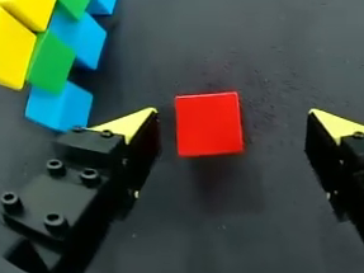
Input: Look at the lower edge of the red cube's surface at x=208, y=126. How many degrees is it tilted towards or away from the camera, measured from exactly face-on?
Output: Towards the camera by 5°
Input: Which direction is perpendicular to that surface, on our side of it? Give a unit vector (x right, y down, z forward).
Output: x=-0.23, y=-0.05, z=-0.97
